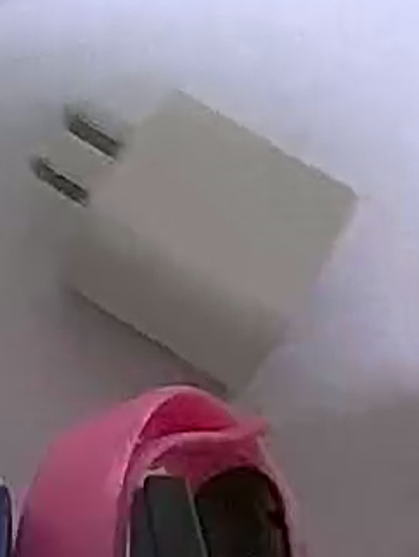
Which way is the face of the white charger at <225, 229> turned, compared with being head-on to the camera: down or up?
Up

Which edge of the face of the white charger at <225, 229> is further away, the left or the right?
Right

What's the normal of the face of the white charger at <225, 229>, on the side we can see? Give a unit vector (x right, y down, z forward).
(0.19, -0.42, -0.89)

